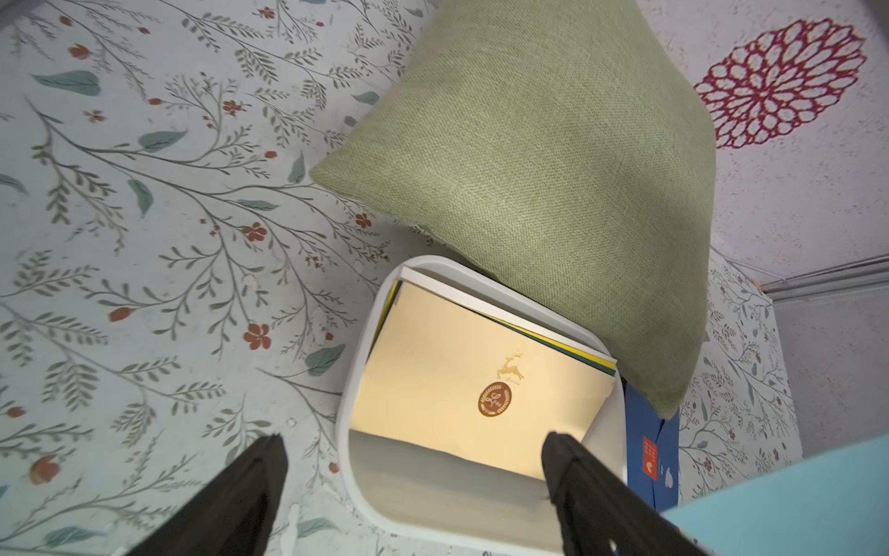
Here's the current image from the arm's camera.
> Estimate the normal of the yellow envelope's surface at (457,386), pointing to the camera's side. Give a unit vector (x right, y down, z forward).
[0.28, 0.23, -0.93]
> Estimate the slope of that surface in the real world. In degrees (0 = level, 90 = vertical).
32 deg
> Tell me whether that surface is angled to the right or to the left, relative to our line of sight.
to the right
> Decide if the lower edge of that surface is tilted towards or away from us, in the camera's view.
away from us
